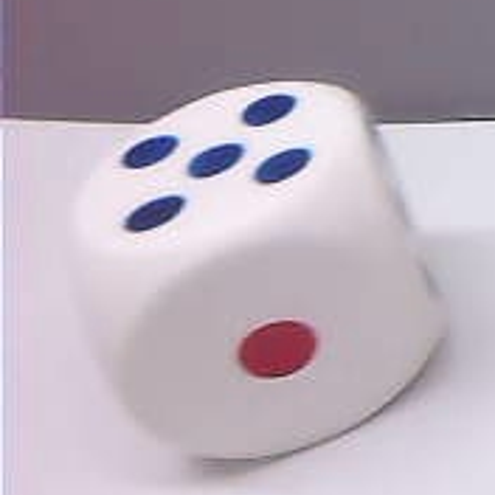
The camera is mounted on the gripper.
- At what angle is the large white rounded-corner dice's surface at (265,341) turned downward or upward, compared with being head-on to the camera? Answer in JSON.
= {"direction": "down", "degrees": 39}
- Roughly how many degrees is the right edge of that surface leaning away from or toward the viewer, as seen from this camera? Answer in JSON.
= {"direction": "away", "degrees": 2}
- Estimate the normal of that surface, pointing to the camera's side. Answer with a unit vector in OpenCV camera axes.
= [0.01, 0.58, -0.82]
